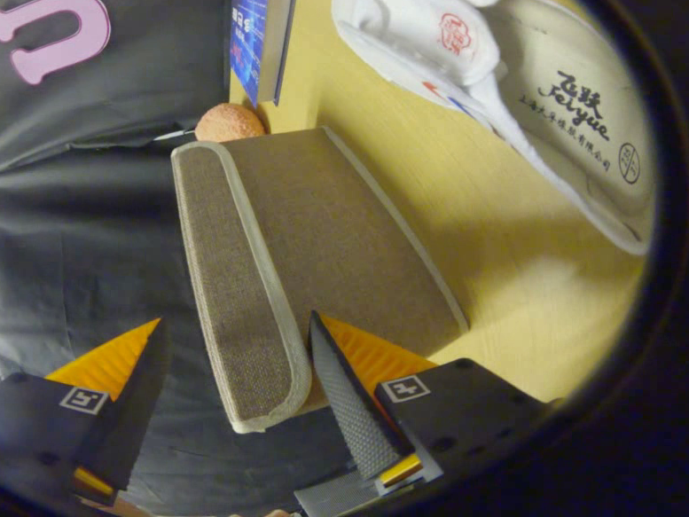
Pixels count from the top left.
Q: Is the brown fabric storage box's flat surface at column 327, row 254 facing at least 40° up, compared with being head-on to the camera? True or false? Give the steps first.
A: Normal (right, down, forward): (0.38, -0.47, -0.80)
Result: false
